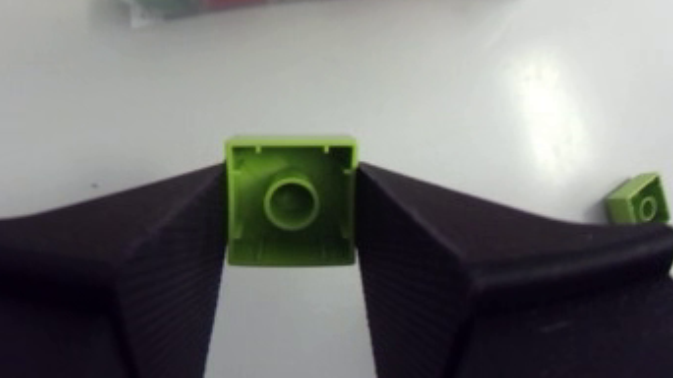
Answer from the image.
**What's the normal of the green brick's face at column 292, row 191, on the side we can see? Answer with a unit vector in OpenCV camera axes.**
(0.12, 0.26, -0.96)

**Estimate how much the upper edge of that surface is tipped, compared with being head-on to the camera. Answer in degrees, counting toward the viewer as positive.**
16

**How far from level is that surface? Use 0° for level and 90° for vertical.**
15°

